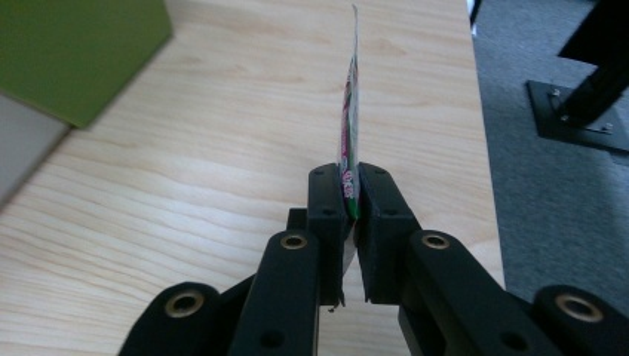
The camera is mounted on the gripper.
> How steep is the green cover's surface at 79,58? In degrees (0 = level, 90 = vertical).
89°.
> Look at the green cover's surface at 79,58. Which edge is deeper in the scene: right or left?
The right edge.
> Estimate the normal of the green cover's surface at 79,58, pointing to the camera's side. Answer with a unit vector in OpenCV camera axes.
x=0.97, y=0.22, z=-0.09
